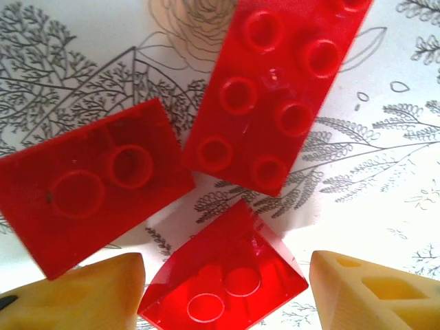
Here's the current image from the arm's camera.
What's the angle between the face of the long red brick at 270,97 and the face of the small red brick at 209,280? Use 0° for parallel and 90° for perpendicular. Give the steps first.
Normal (right, down, forward): (0.06, 0.32, -0.95)
Other normal: (0.08, 0.24, -0.97)
Result: 5 deg.
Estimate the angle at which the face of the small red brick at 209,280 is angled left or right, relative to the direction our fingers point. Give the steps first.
Normal (right, down, forward): (0.08, 0.24, -0.97)
Fingers: (0.01, -0.43, 0.90)
Result: Right by 6 deg.
